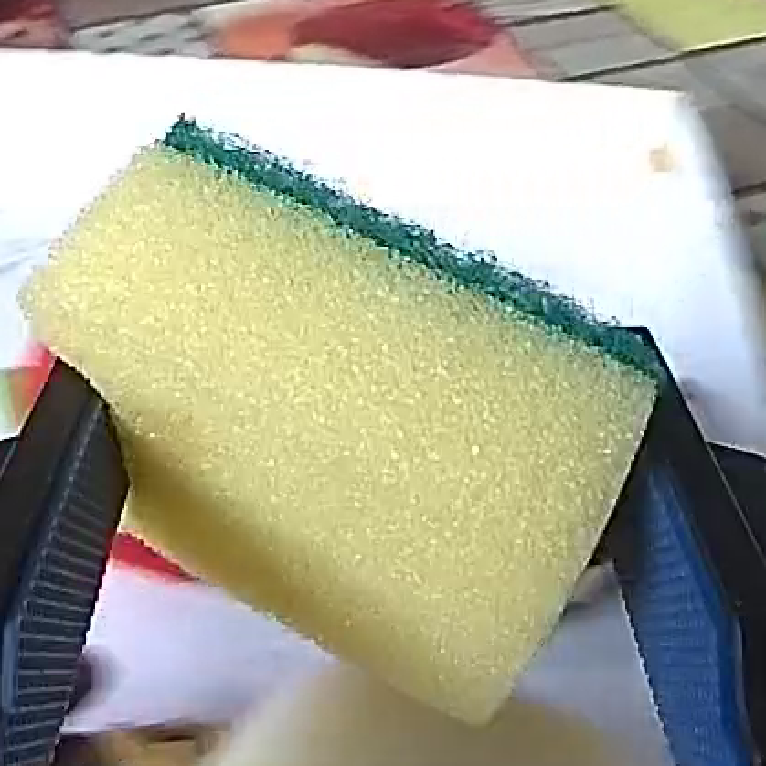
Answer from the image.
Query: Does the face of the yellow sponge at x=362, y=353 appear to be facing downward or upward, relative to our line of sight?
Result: up
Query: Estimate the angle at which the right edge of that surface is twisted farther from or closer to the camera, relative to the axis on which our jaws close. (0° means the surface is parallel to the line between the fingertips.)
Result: farther by 1 degree
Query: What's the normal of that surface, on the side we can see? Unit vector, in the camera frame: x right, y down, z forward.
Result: [0.06, -0.47, -0.88]
